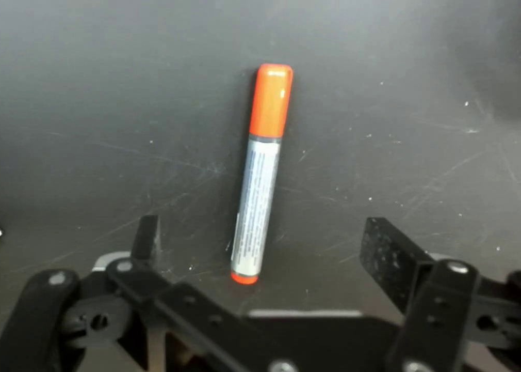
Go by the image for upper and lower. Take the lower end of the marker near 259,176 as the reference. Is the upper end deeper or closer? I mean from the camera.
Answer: closer
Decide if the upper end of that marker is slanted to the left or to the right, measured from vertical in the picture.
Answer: to the right
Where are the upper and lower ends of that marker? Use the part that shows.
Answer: 276,64 and 243,284
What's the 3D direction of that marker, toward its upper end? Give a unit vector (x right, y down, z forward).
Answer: (0.14, -0.92, -0.35)
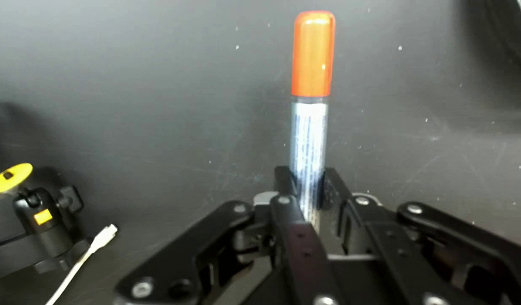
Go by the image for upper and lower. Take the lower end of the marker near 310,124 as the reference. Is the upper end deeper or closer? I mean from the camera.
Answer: closer
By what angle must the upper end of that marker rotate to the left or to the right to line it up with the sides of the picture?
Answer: turn it to the left by 2 degrees
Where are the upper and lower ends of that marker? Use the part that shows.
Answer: 315,11 and 306,229
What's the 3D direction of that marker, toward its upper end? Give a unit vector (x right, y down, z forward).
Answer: (-0.01, -0.95, -0.32)
